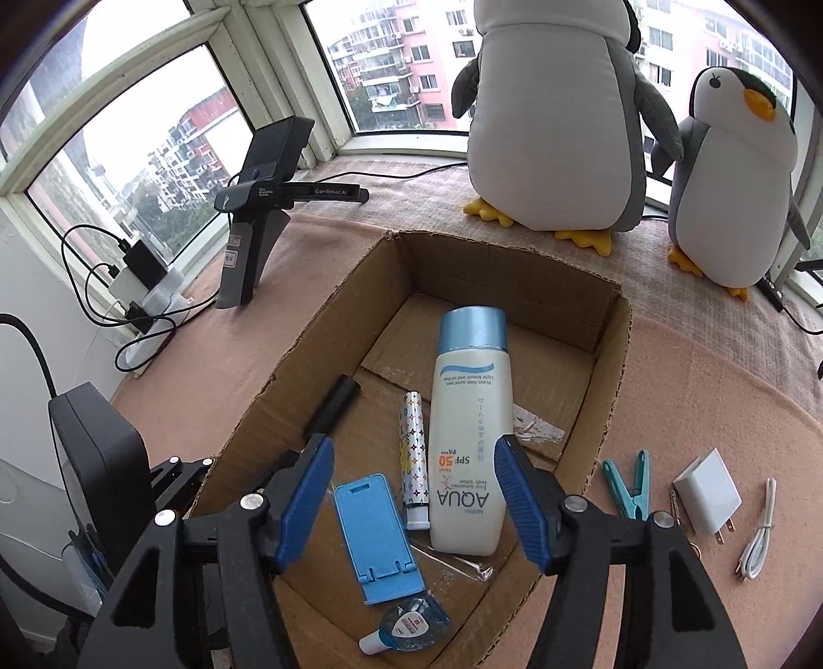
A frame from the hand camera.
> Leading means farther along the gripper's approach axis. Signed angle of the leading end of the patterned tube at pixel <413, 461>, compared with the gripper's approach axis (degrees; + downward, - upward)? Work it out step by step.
Ends: upper <409, 391>; lower <416, 531>
Axis, lower to upper (right, down, forward): (-0.04, -0.77, 0.64)
Fingers: (0.00, -0.18, 0.98)
Result: -40
